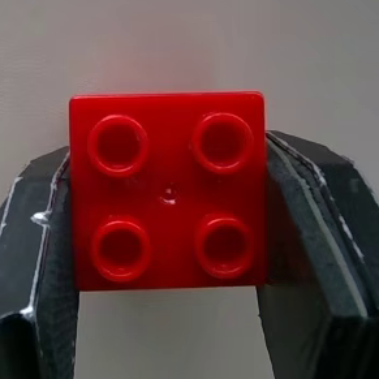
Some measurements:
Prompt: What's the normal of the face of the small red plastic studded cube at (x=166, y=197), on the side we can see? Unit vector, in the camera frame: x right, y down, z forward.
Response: (0.13, 0.11, -0.99)

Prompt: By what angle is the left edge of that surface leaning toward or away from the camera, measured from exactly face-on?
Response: toward the camera by 5°

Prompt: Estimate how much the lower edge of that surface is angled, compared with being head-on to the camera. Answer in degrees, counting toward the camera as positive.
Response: -7

